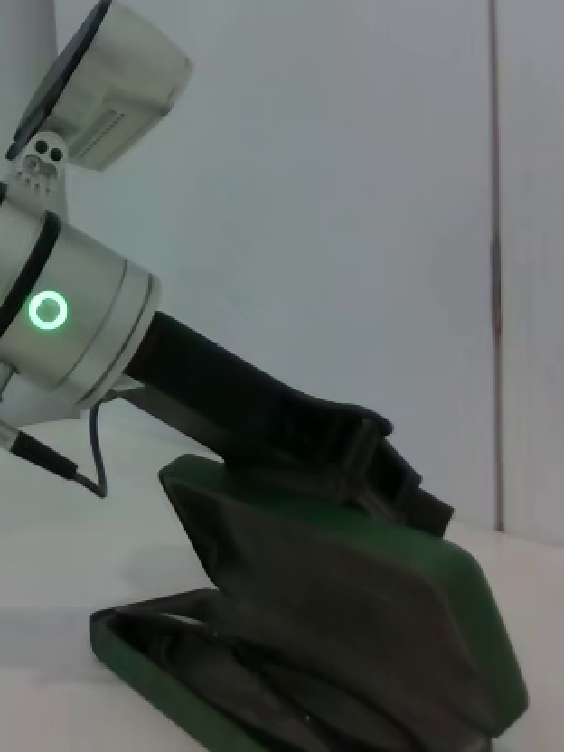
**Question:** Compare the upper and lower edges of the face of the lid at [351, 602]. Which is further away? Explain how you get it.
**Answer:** Normal (right, down, forward): x=-0.65, y=0.40, z=-0.65
Result: Lower.

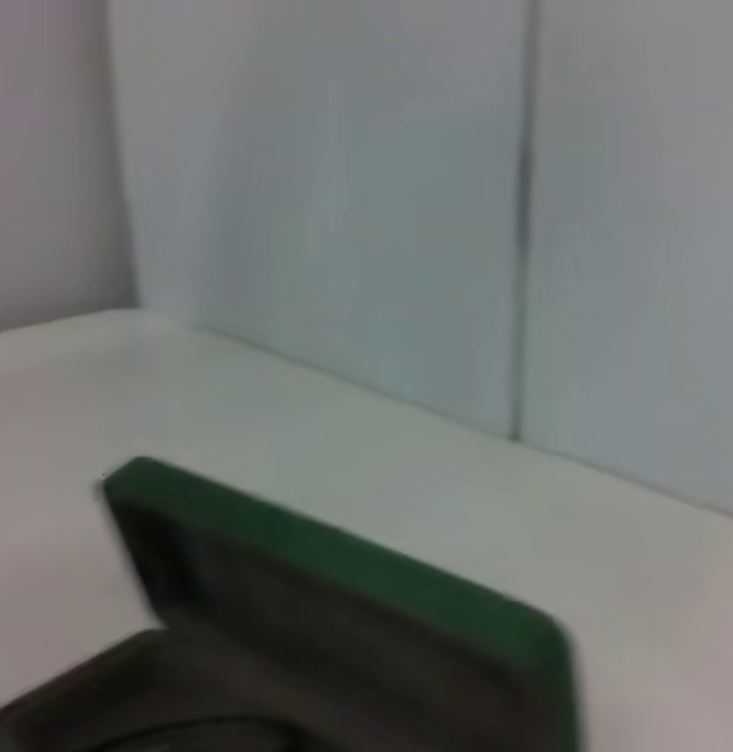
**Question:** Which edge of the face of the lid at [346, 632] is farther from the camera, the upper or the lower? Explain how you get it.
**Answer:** Normal (right, down, forward): x=-0.59, y=0.59, z=-0.55
Result: Lower.

